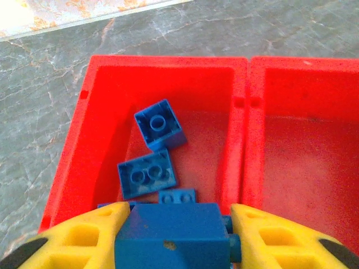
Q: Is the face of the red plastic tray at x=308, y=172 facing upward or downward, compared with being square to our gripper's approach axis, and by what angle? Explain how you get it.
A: Normal (right, down, forward): (-0.18, -0.29, -0.94)
Fingers: (0.01, -0.44, 0.90)
Result: upward by 43°
